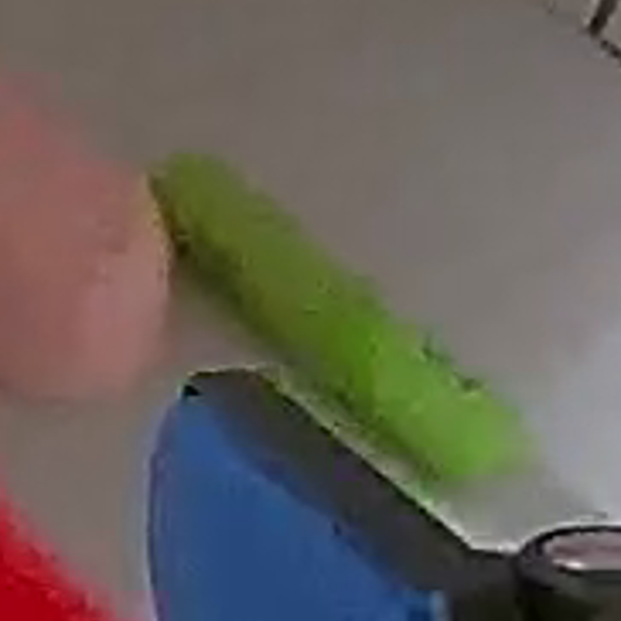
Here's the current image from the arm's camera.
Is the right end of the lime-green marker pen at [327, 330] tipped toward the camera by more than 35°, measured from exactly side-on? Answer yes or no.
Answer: No
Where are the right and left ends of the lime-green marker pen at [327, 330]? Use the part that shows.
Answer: [495, 495] and [157, 165]
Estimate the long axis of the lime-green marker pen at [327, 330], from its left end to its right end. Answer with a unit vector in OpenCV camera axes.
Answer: x=0.70, y=0.67, z=-0.24
